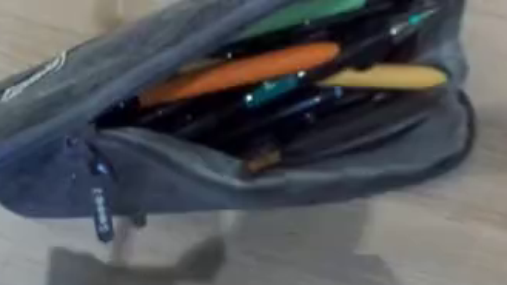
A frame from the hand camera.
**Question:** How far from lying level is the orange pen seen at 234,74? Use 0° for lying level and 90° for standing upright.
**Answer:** 4°

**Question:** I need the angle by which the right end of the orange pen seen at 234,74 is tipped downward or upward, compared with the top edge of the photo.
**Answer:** 14° upward

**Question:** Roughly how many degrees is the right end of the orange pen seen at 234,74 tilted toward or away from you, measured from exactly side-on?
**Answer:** 2° toward me

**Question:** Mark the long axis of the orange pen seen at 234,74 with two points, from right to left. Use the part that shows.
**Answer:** 339,48 and 139,98

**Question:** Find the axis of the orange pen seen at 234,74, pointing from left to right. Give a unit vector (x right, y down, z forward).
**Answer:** x=0.98, y=-0.18, z=-0.03

